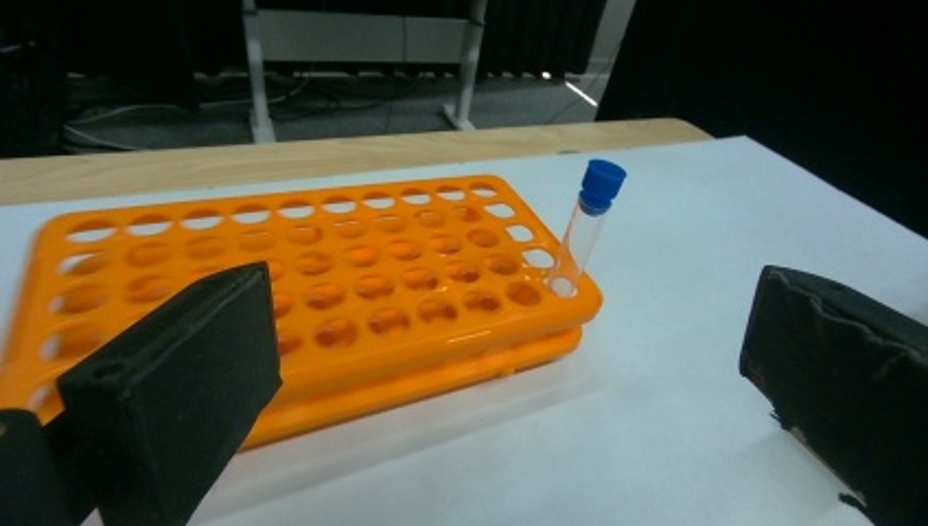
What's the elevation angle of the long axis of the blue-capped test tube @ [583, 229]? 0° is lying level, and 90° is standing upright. 86 degrees
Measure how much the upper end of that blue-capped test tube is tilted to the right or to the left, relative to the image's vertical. 22 degrees right
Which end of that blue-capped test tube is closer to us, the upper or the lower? upper
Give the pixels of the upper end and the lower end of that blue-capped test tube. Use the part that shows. [610, 162] and [556, 294]
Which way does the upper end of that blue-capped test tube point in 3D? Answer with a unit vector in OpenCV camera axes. x=0.13, y=-0.71, z=-0.69
